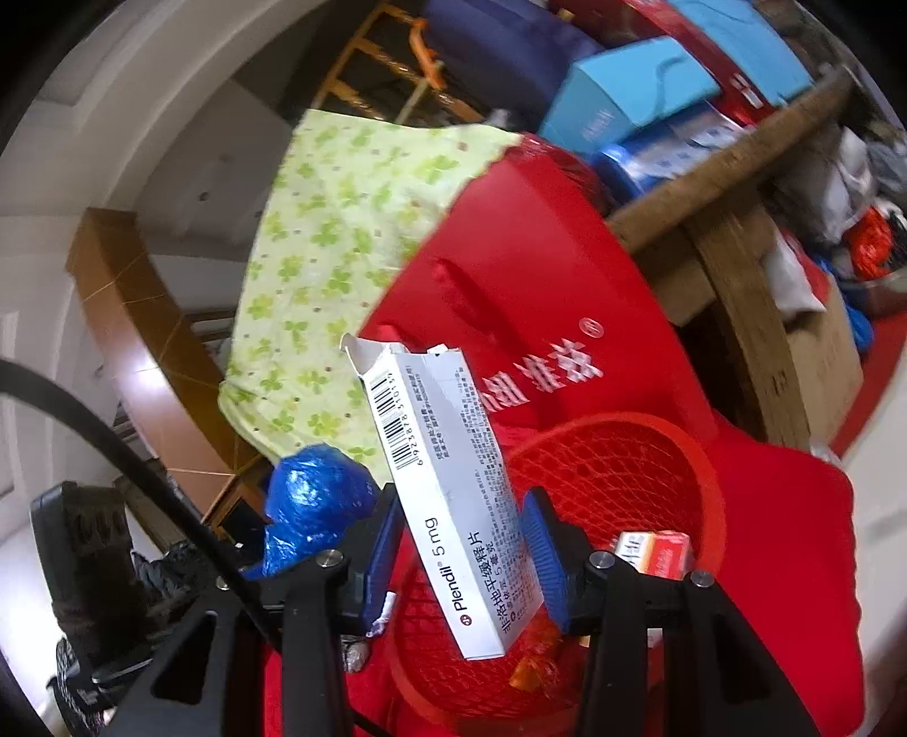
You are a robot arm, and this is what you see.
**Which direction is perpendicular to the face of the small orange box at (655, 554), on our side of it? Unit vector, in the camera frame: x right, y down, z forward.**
x=-0.61, y=-0.68, z=-0.41

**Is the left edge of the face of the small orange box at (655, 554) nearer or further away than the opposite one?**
Further away.

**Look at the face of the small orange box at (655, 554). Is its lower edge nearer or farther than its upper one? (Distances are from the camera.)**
Nearer.

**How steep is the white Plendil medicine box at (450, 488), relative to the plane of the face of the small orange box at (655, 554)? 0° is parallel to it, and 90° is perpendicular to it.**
37 degrees.

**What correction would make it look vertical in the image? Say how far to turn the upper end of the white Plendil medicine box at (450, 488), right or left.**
Turn it 19 degrees right.

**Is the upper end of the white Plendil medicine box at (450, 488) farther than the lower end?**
Yes.

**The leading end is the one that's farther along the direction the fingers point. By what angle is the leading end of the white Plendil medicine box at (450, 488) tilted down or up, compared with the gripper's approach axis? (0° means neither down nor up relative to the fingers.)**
54 degrees up.

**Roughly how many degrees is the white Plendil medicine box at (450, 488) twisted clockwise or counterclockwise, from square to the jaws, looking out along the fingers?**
22 degrees counterclockwise.

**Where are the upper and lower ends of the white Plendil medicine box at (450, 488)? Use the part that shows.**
(396, 318) and (509, 654)

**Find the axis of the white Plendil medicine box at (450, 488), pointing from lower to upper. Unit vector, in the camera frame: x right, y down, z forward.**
x=-0.31, y=-0.85, z=0.42

